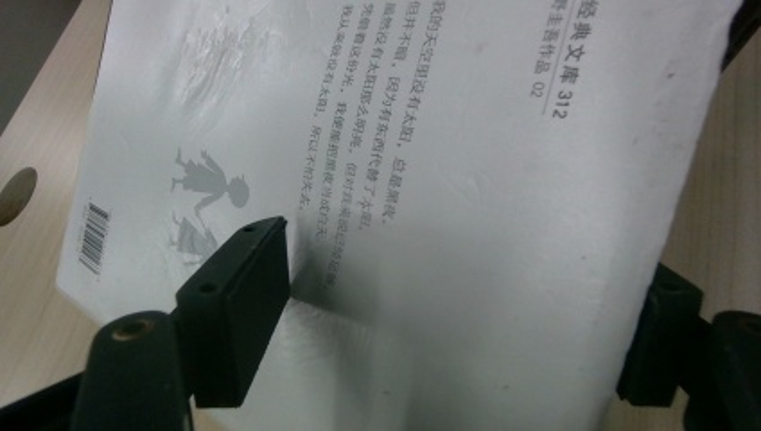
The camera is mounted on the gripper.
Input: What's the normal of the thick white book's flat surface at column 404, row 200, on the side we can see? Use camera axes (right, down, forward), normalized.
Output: x=-0.51, y=-0.06, z=-0.86
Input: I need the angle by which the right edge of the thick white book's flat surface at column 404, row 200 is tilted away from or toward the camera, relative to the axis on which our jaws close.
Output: 31 degrees toward.
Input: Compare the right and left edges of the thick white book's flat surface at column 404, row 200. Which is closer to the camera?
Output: Right.
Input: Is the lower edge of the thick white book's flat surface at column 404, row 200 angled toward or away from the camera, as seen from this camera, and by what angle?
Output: 6 degrees toward.
